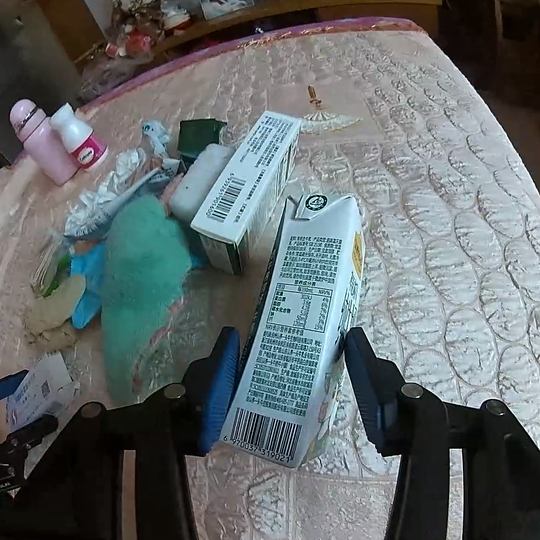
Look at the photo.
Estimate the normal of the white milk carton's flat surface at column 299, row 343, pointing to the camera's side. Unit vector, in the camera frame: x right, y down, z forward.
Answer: x=-0.28, y=-0.42, z=-0.86
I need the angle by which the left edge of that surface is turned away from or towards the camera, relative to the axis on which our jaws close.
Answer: 14° away from the camera.
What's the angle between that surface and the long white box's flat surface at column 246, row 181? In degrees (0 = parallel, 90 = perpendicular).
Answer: 20°.
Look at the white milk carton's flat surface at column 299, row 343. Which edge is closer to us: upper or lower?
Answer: The lower edge.
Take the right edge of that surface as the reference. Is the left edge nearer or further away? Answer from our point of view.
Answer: Further away.
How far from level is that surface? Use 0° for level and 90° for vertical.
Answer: 3°.
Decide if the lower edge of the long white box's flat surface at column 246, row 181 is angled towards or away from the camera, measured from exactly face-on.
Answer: Towards the camera.
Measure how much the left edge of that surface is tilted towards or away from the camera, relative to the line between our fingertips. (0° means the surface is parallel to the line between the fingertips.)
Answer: 6° towards the camera.
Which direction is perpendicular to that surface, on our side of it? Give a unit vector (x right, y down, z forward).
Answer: x=0.05, y=-0.34, z=-0.94
